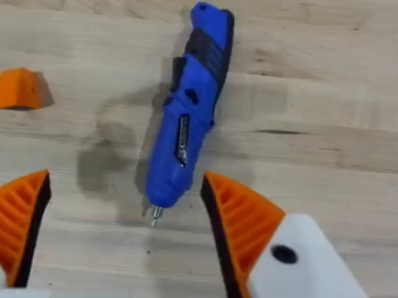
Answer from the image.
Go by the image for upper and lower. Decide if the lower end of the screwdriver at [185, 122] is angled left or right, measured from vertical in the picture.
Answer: left
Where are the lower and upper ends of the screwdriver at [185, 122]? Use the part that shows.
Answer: [151, 225] and [222, 7]
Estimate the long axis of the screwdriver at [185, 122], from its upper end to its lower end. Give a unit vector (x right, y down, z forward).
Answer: [-0.30, 0.95, -0.02]
